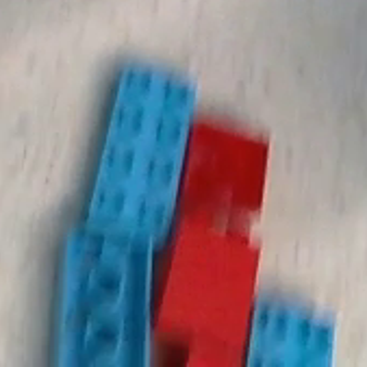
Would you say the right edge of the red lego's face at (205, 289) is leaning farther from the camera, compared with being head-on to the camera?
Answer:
Yep
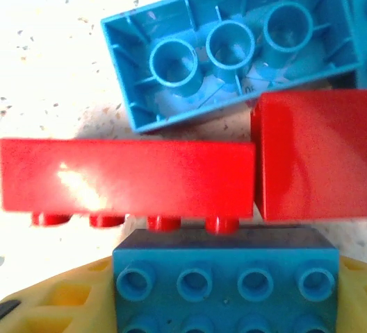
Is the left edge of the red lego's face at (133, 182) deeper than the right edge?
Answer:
Yep
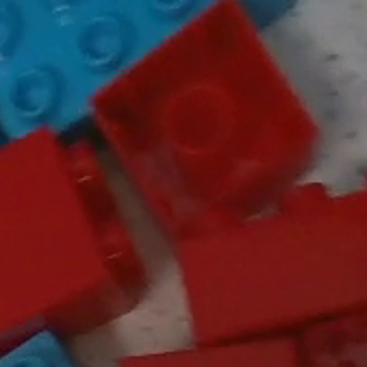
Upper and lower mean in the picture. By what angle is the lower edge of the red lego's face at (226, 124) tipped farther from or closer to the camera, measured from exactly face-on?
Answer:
22 degrees closer to the camera
